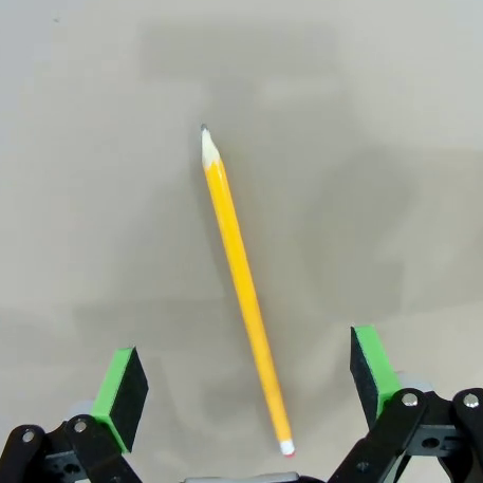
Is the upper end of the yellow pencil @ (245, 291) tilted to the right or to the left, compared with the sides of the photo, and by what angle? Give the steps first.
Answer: Ends: upper (203, 126); lower (289, 456)
Result: 15° left
